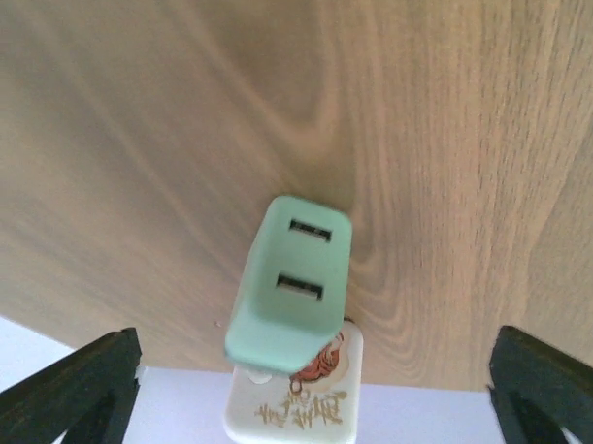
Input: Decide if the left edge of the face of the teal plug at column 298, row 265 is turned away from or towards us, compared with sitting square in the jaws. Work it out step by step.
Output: Normal (right, down, forward): [0.24, -0.55, -0.80]
Line between the fingertips: [1.00, -0.01, -0.04]
Result: Towards us.
